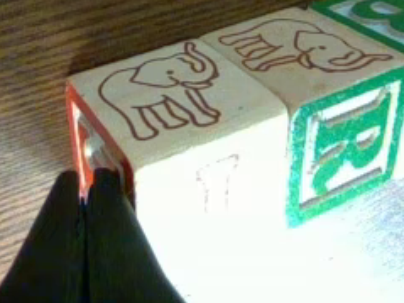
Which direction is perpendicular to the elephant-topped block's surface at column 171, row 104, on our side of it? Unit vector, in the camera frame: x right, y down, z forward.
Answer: [0.04, -0.74, -0.67]
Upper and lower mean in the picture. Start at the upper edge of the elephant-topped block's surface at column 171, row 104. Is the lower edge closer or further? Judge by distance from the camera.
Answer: Closer
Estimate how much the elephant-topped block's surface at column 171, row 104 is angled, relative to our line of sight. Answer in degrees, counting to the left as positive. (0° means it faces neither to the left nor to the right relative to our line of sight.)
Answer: -1
